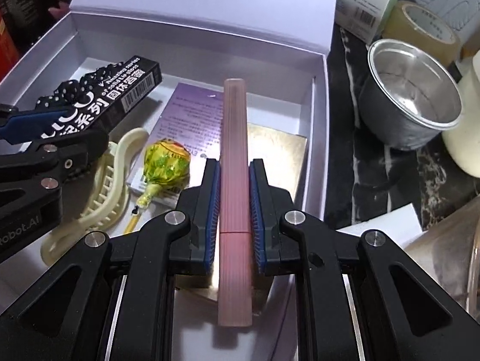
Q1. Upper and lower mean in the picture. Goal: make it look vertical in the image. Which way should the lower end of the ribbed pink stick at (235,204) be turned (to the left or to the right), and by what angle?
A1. 0 degrees

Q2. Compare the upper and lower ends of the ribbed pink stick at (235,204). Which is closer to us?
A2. lower

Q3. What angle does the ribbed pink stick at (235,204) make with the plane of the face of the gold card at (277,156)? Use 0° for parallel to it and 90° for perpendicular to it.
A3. 6 degrees

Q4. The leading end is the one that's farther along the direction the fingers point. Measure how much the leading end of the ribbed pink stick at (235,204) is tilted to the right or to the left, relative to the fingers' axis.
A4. 0 degrees

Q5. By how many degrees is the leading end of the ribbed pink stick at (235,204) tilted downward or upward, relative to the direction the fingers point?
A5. up by 29 degrees

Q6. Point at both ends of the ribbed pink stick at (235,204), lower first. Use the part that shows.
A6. (235,327) and (235,78)

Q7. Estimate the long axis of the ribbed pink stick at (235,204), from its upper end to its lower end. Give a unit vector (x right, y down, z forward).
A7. x=0.01, y=0.88, z=-0.48

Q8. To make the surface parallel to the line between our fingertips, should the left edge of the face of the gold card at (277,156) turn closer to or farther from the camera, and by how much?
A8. turn it farther from the camera by 2 degrees

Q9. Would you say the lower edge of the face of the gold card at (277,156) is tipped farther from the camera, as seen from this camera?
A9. no

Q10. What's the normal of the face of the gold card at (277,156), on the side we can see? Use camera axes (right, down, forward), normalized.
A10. x=0.06, y=-0.39, z=-0.92

